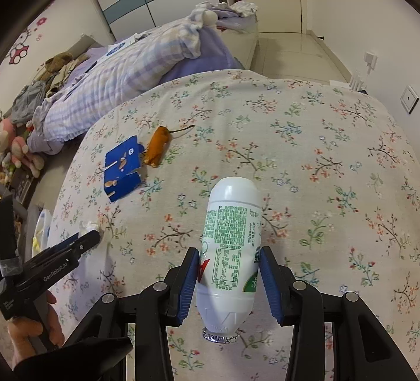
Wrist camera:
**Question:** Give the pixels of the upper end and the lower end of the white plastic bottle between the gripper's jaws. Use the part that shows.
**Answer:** column 238, row 177 and column 220, row 343

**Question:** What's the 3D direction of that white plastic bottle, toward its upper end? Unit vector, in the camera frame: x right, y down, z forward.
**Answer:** x=0.15, y=-0.90, z=0.41

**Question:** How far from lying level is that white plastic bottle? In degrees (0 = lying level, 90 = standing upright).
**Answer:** 2°.

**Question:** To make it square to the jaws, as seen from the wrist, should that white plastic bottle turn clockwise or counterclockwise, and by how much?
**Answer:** Turn it counterclockwise by 7°.

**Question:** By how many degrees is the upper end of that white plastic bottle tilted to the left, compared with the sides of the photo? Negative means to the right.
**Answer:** -6

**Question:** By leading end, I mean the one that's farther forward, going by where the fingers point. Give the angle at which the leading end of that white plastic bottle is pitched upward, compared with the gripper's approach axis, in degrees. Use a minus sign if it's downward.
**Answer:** 55

